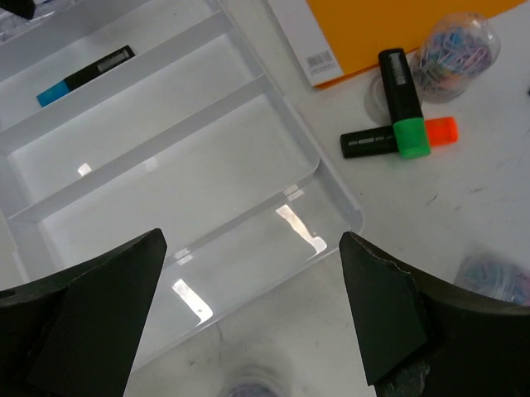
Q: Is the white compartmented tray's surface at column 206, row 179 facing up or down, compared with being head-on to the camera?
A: up
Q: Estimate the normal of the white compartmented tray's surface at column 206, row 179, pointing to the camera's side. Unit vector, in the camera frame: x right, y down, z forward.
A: [-0.05, -0.18, -0.98]
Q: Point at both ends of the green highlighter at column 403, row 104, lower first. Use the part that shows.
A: column 415, row 158 and column 390, row 48
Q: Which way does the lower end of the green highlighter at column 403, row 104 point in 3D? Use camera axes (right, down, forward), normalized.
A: [0.12, 0.97, -0.23]
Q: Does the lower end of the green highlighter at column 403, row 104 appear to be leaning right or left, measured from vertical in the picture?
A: right
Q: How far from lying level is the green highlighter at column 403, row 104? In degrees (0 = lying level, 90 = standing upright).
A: 2°
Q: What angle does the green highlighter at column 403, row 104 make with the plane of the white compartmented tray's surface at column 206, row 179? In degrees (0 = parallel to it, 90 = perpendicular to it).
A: 2°
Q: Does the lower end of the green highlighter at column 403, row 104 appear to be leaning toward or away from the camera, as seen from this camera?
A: toward
